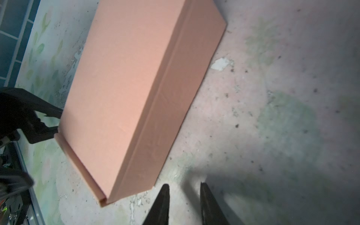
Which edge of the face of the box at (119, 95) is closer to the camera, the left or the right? the right edge
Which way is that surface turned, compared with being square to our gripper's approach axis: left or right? left
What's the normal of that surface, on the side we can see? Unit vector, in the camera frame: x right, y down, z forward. x=-0.48, y=-0.15, z=-0.87
